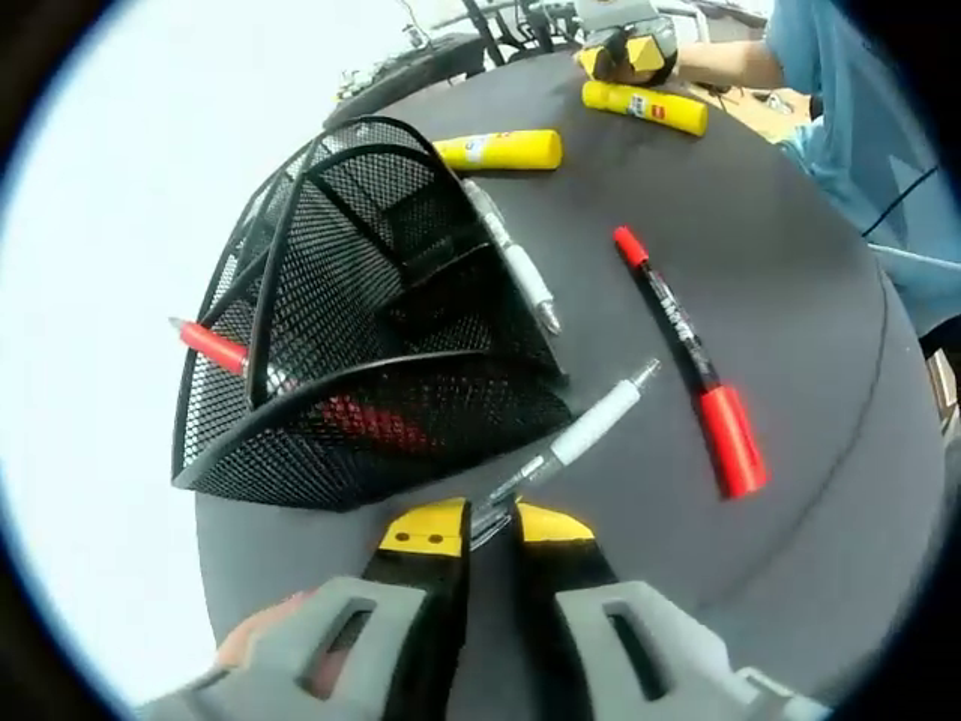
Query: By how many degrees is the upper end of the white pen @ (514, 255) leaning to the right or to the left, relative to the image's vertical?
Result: to the left by 31 deg
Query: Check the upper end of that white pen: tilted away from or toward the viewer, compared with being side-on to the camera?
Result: away from the viewer
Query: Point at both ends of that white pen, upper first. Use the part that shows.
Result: (466, 179) and (559, 333)
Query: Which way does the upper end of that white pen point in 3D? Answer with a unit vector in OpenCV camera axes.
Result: [-0.32, -0.83, 0.46]
